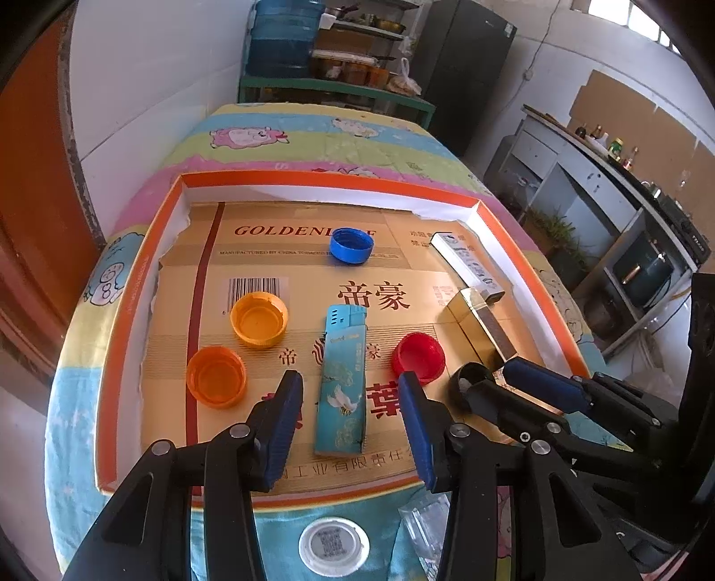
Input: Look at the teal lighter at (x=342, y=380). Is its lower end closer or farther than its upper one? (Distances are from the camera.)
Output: closer
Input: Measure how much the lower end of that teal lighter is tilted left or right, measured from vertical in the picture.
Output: left by 1 degree
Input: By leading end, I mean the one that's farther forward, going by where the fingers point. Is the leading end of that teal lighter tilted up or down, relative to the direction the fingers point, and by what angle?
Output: up by 40 degrees
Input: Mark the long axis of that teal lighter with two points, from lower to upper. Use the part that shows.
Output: (x=341, y=456) and (x=344, y=304)
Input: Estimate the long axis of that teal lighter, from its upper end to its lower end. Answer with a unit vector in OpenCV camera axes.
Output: x=0.01, y=0.79, z=-0.61
